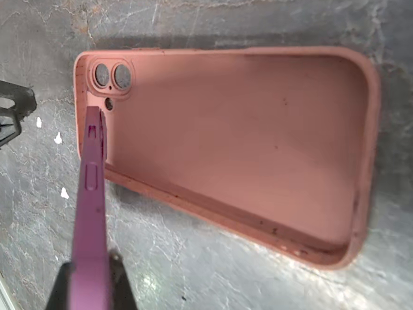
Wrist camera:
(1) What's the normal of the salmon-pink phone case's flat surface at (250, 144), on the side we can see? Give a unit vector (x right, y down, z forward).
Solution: x=-0.50, y=0.20, z=-0.84
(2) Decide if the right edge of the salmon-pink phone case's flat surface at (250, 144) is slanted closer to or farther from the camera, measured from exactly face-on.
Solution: Closer
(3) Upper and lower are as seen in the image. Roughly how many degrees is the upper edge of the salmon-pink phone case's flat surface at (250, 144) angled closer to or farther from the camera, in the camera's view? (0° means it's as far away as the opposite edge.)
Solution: 12° closer
